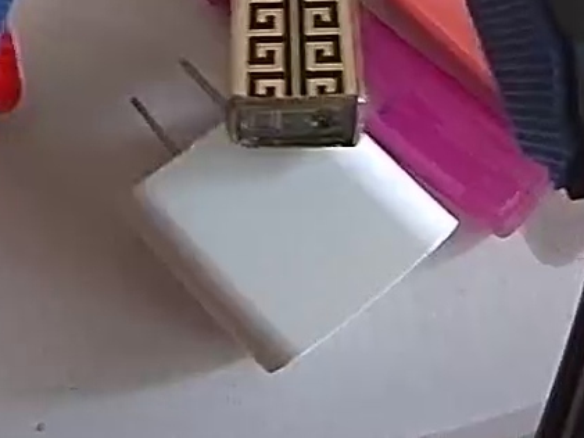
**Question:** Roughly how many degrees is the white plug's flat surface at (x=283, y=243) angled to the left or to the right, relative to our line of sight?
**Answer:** 1° right

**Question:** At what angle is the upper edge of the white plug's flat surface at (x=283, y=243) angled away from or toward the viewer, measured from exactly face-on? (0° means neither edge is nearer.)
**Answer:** 2° toward

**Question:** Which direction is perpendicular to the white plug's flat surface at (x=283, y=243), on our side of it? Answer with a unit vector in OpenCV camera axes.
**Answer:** (0.02, 0.00, -1.00)

